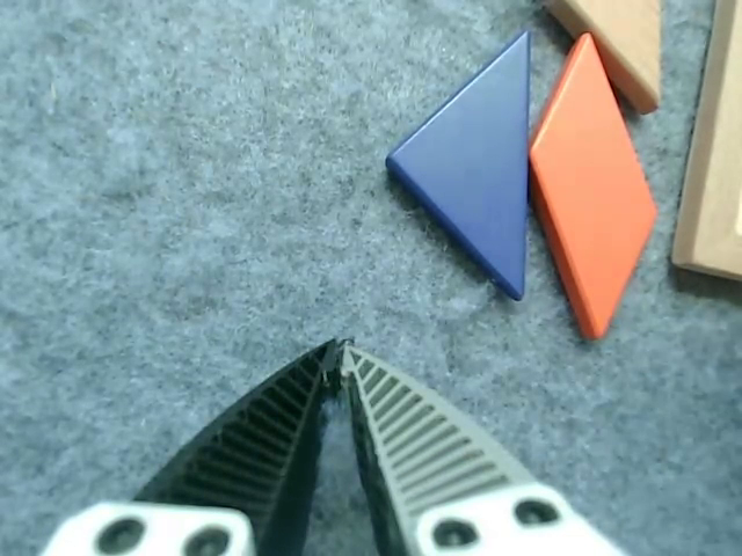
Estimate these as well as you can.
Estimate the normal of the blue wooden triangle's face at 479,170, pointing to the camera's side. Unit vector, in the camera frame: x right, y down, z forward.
x=0.07, y=0.01, z=-1.00
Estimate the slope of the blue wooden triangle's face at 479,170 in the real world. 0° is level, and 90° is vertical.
3°
